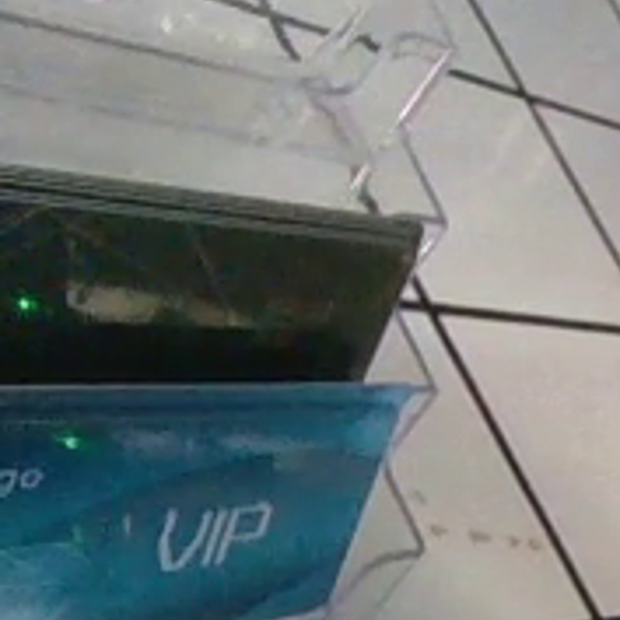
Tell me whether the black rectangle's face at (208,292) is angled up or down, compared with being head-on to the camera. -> down
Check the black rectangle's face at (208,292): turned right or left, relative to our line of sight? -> right
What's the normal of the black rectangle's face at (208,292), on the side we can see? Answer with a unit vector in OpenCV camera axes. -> (0.60, 0.45, -0.66)
